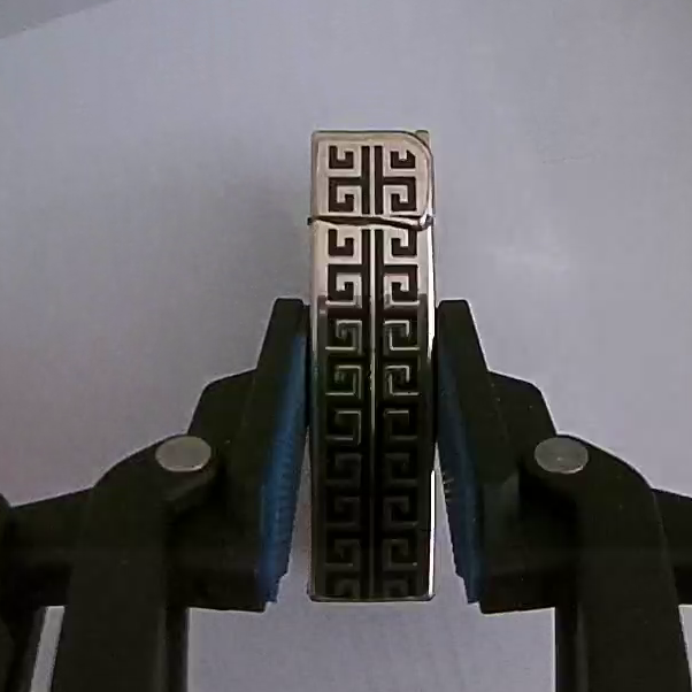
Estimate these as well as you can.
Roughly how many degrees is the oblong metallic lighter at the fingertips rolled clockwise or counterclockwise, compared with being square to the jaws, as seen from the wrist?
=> 1 deg CW
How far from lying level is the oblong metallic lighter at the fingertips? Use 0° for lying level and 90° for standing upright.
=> 8 deg
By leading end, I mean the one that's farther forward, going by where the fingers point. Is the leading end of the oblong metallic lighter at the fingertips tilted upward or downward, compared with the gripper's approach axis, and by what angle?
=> 60 deg up
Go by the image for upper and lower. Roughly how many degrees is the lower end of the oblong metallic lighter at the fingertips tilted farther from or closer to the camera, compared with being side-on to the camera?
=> 4 deg farther
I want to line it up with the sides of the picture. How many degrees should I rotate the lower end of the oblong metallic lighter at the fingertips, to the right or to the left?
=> Turn it 1 deg right
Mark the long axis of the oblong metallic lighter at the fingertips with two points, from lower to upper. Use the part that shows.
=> (x=365, y=600) and (x=370, y=131)
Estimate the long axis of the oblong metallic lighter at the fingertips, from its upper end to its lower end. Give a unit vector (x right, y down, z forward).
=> x=-0.01, y=1.00, z=0.03
